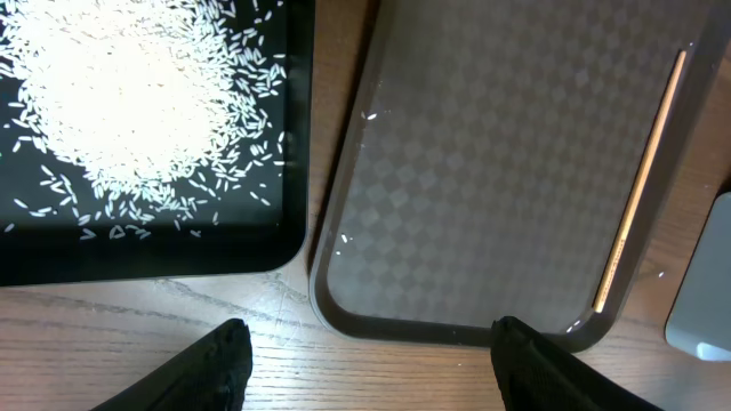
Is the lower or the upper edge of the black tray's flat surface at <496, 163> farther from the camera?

The lower edge.

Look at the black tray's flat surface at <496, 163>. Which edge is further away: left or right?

The right edge.

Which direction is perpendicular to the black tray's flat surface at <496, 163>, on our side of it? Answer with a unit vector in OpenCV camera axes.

[0.29, 0.22, -0.93]

